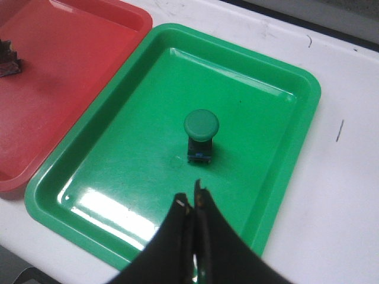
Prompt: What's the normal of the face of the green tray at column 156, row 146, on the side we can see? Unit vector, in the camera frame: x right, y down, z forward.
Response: (0.00, -0.45, -0.89)

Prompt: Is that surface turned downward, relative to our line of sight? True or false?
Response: False.

